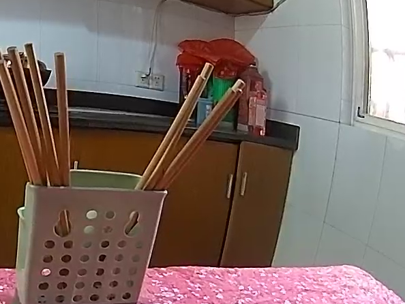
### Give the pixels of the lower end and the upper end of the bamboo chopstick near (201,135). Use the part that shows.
(159,188) and (242,81)

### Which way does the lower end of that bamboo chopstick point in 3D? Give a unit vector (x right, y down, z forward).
(-0.64, 0.75, 0.18)

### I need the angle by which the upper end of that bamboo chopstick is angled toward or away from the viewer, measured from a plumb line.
7 degrees toward the viewer.

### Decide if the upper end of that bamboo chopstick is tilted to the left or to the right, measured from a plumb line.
To the right.

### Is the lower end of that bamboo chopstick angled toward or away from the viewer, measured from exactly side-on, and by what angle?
9 degrees away from the viewer.

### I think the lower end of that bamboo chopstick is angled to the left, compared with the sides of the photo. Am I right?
Yes.

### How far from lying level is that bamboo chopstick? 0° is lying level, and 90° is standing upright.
59 degrees.

